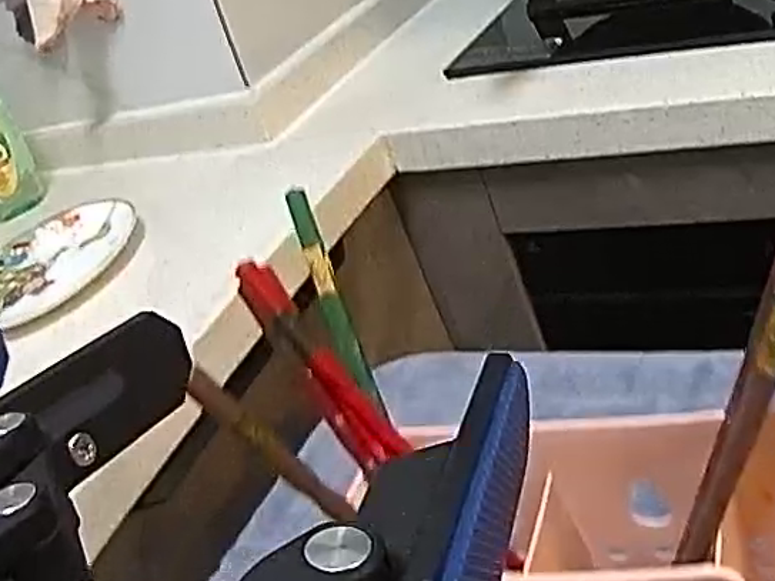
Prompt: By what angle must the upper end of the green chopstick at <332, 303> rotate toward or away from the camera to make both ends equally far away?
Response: turn it 4 degrees away from the camera

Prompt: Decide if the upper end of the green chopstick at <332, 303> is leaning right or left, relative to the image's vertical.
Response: left

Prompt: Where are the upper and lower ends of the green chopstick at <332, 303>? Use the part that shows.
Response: <292, 188> and <376, 415>

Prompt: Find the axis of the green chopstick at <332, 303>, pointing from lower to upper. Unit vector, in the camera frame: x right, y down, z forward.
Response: (-0.34, -0.94, -0.07)

